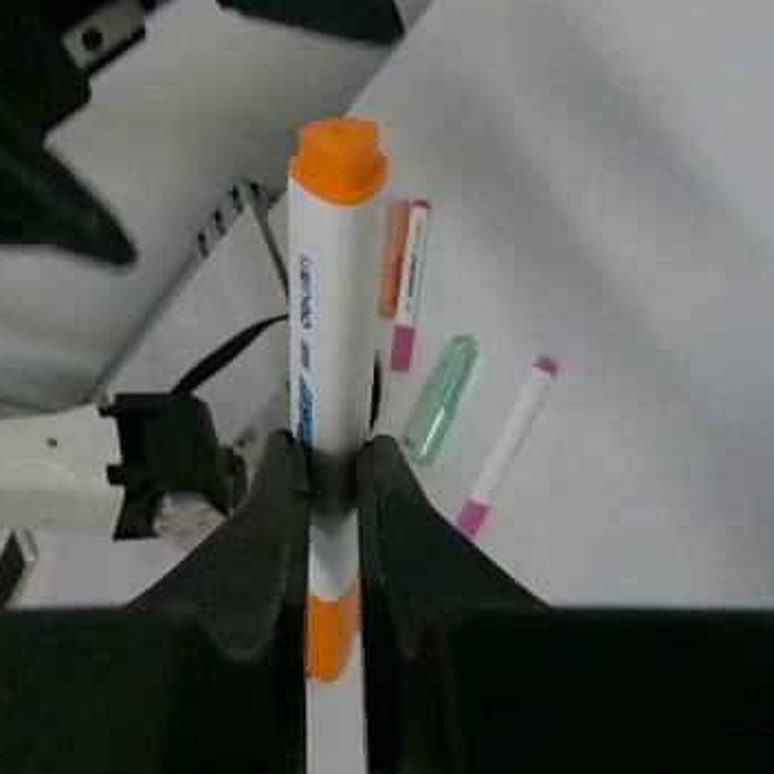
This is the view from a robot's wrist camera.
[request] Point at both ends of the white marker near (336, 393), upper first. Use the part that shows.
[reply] (339, 119) and (332, 680)
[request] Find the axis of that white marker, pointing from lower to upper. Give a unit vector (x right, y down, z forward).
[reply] (0.05, -0.75, -0.66)
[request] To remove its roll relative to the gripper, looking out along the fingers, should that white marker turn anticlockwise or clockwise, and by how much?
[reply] Turn it 1° anticlockwise
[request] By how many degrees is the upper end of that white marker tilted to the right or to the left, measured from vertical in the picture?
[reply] 1° right
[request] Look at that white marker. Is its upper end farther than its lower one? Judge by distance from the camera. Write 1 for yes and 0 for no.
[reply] 0
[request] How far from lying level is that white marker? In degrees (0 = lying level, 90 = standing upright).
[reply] 35°
